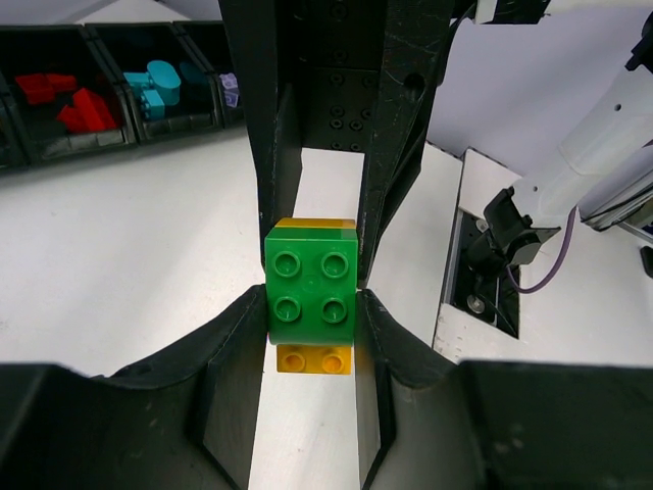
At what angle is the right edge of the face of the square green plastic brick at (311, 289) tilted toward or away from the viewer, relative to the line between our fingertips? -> 3 deg toward
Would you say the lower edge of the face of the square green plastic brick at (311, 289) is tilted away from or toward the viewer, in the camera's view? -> Away
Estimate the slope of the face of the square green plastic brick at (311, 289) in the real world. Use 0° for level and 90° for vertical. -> 51 deg
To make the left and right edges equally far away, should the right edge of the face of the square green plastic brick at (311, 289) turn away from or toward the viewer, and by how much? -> Turn it 5 deg away from the viewer
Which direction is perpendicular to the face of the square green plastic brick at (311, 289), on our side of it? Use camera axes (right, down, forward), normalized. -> x=-0.06, y=0.19, z=-0.98
